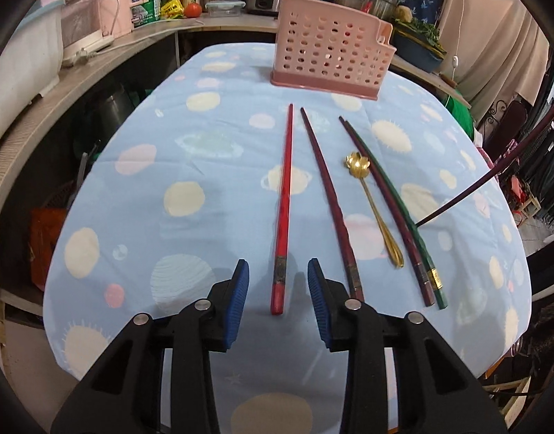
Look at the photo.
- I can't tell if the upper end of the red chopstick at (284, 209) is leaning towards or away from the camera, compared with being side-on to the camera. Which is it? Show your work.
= Ends: upper (290, 103); lower (276, 315)
Axis, lower to upper (right, down, forward): [0.08, -0.86, 0.50]
Result: away
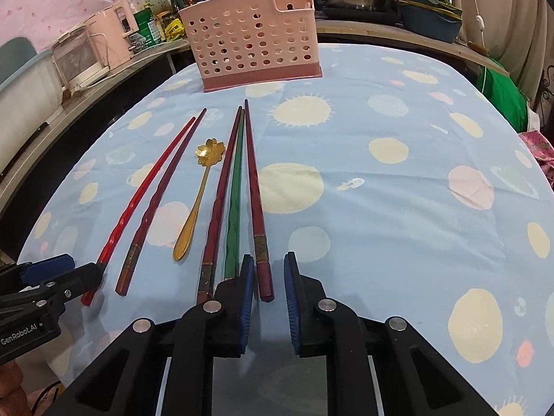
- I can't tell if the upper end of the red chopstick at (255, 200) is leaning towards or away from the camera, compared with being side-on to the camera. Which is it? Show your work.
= Ends: upper (245, 99); lower (267, 301)
Axis, lower to upper (right, down, forward): [-0.14, -0.76, 0.63]
Result: away
